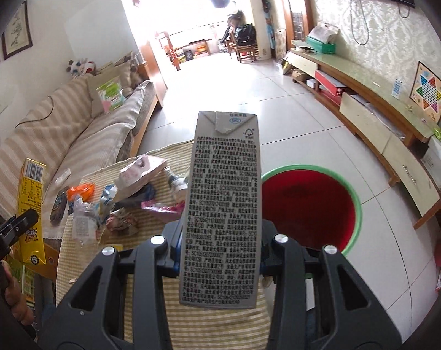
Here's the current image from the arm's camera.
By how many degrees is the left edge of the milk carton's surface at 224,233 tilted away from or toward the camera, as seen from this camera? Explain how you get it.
Normal (right, down, forward): [0.10, -0.33, -0.94]
Result: 7° toward the camera
